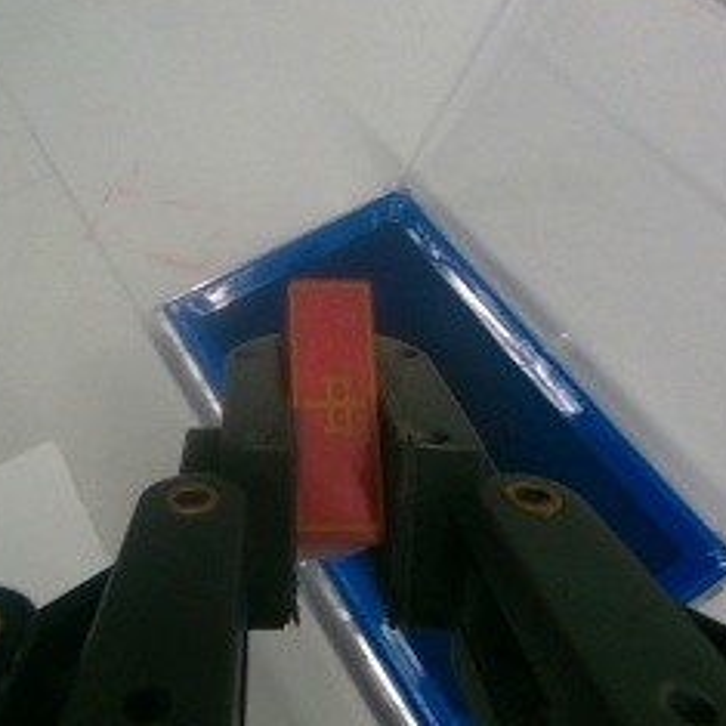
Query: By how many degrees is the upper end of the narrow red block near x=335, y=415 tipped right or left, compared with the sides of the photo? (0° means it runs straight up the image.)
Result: left by 4°
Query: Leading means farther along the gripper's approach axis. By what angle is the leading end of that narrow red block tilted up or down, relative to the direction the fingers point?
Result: up by 48°
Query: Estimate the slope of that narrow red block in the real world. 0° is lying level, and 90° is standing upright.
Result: 3°
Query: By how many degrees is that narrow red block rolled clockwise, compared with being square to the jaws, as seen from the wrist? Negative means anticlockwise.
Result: -2
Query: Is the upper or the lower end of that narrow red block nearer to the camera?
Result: lower
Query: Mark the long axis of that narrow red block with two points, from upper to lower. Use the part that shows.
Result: x=325, y=280 and x=345, y=556
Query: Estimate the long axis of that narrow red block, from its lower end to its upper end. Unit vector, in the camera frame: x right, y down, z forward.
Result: [-0.08, -0.92, 0.39]
